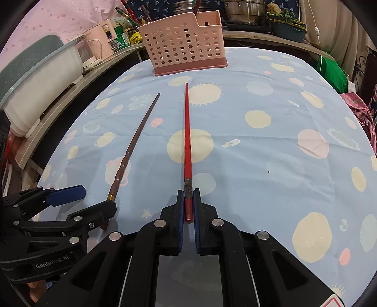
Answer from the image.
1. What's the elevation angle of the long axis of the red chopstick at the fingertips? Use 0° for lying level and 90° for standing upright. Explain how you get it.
Ends: upper [186, 83]; lower [189, 223]
Axis, lower to upper (right, down, forward): (-0.02, -0.77, 0.63)
Up: (-0.21, -0.59, -0.78)
Result: 2 degrees
